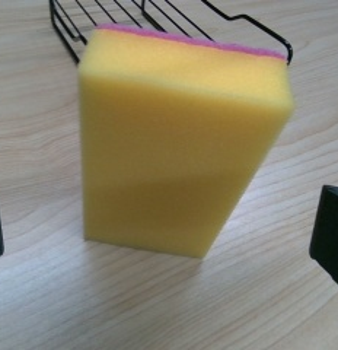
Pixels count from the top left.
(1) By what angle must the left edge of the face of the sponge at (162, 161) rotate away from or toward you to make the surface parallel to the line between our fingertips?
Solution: Turn it toward me by 8 degrees
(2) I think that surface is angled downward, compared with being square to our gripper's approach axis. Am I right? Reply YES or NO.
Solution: YES
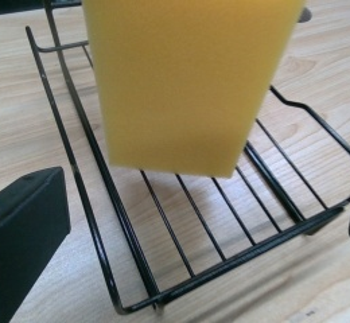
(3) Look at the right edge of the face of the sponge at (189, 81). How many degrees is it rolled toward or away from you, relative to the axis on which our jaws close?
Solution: Toward me by 1 degree
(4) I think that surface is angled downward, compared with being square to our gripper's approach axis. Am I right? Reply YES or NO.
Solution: YES
